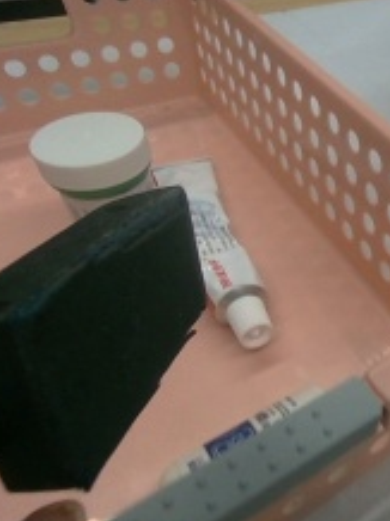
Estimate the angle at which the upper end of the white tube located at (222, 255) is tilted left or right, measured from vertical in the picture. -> 19° left.
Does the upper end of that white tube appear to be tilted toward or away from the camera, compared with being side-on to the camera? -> Away.
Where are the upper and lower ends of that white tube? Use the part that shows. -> (189, 158) and (255, 349)
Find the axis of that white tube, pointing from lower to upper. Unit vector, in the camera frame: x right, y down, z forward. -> [-0.18, -0.65, 0.74]
